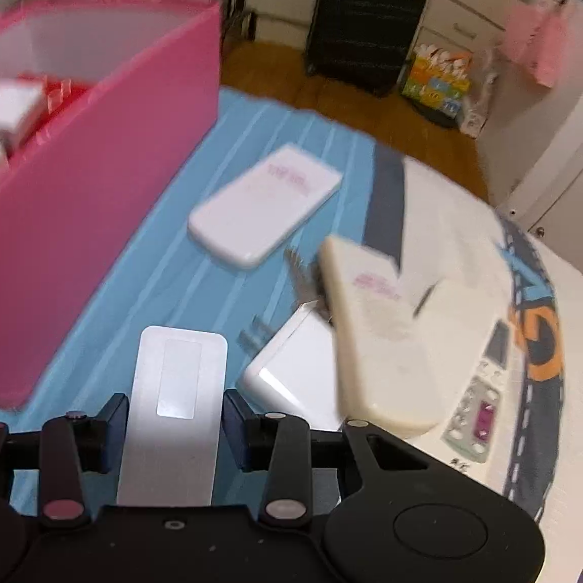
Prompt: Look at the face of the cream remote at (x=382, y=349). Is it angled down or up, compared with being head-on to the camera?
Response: up

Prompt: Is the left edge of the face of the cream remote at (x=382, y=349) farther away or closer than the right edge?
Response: closer

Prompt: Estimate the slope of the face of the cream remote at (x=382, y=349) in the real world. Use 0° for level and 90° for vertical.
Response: 16°

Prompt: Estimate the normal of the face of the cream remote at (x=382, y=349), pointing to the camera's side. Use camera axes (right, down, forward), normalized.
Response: [0.43, -0.63, -0.65]

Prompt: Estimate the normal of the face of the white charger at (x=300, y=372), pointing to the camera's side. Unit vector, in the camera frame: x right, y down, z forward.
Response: [0.22, -0.53, -0.82]

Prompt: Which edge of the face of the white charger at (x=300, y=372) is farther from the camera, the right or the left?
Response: right

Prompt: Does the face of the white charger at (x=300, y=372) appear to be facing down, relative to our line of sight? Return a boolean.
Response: false

